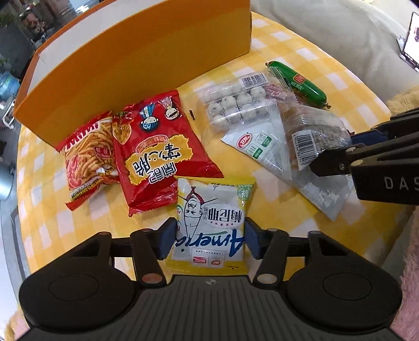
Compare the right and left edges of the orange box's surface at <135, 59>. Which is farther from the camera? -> right
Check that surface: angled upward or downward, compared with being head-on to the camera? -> down
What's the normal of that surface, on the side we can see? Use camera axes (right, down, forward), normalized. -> (0.55, 0.74, -0.38)
